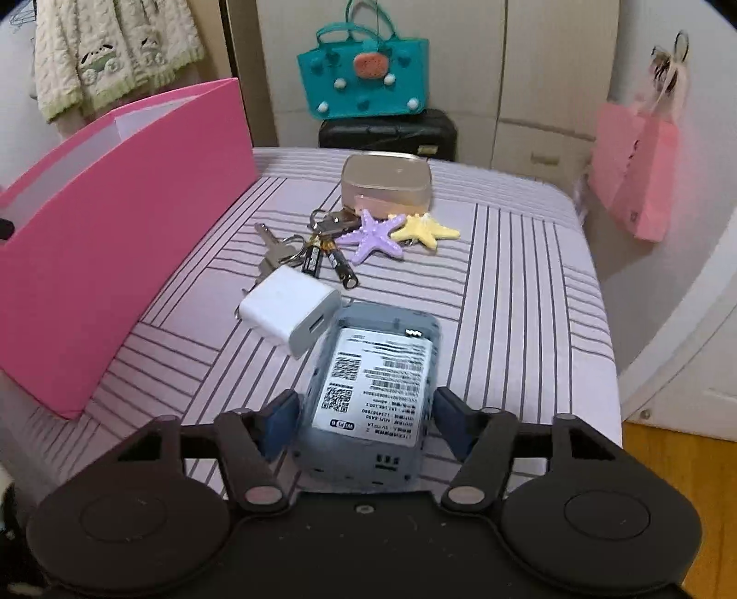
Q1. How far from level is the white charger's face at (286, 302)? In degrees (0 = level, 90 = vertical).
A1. 3°.

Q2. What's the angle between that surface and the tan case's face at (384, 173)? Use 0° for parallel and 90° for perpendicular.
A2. 4°.

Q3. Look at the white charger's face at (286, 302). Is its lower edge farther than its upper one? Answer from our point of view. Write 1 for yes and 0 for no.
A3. 0

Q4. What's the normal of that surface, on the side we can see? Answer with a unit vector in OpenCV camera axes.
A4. [-0.04, -0.64, -0.77]

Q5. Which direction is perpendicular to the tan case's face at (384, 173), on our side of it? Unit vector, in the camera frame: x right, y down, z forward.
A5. [0.02, -0.66, -0.75]

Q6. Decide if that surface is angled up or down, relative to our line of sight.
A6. Up.

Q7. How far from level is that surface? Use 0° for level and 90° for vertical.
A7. 3°.

